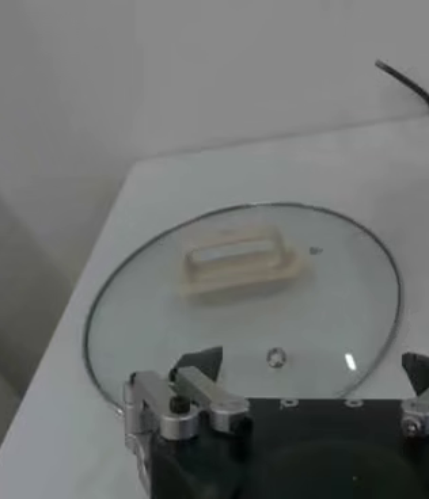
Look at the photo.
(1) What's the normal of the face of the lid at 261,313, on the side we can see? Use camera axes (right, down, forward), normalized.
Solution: (-0.23, -0.78, -0.59)
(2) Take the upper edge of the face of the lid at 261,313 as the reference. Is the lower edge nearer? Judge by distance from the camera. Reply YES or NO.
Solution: YES
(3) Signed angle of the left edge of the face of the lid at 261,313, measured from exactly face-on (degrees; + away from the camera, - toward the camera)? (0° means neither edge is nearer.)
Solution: 13
